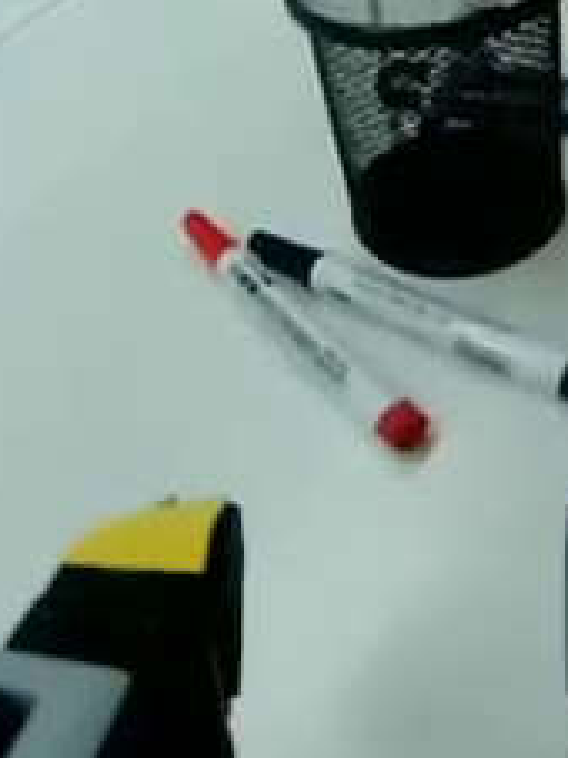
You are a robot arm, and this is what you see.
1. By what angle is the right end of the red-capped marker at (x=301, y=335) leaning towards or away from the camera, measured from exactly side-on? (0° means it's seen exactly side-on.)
Towards the camera by 38°.
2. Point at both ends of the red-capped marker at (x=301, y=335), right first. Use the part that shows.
(x=422, y=449) and (x=185, y=215)
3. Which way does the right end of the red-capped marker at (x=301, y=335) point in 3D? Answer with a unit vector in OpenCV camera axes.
[0.56, 0.61, -0.57]
